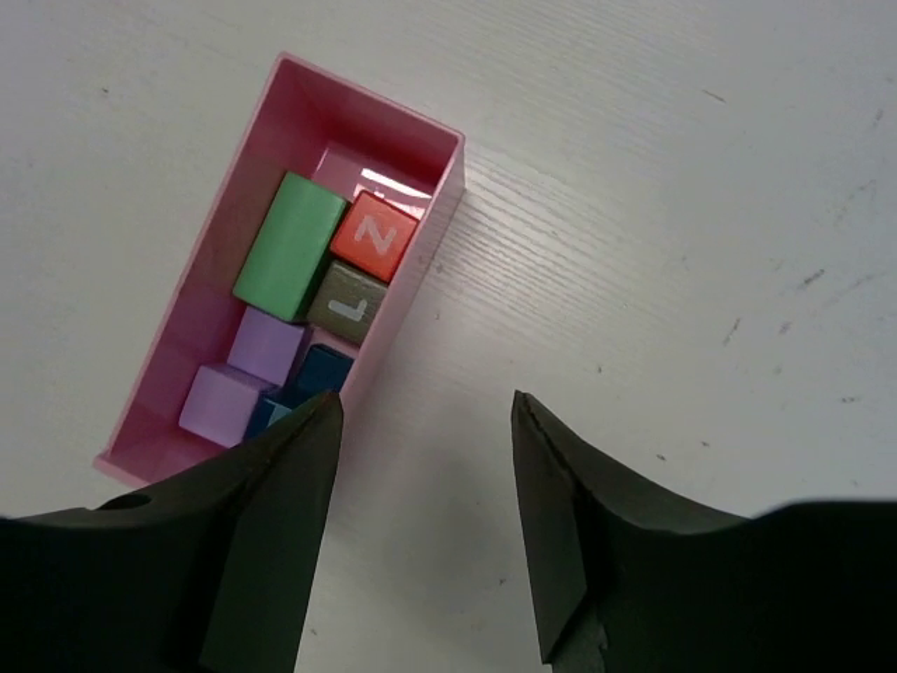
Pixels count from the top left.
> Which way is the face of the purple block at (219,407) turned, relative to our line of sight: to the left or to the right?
to the left
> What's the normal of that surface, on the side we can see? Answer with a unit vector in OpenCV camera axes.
x=-0.07, y=-0.03, z=-1.00
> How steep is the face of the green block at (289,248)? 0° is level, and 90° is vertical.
1 deg
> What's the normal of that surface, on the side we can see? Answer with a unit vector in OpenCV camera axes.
x=-0.03, y=0.03, z=-1.00
